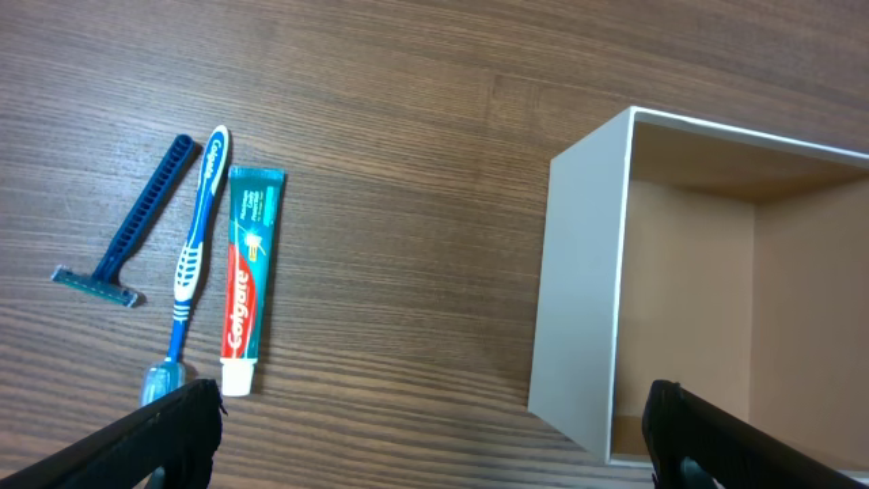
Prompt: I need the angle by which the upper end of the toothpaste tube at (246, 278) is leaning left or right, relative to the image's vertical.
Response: right by 6 degrees

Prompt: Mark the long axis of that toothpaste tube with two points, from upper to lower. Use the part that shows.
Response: (259, 167) and (233, 395)

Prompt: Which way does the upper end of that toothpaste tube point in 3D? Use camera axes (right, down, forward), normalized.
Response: [0.03, -0.98, 0.21]

